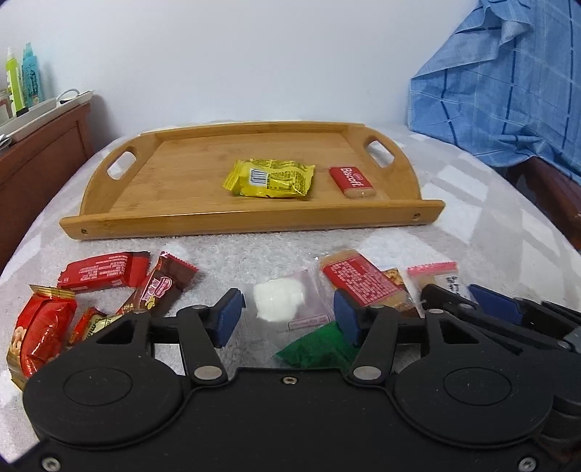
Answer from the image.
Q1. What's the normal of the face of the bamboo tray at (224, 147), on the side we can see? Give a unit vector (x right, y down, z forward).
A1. (0.02, -0.77, -0.63)

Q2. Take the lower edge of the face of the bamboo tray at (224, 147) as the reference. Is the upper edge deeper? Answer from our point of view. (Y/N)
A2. Y

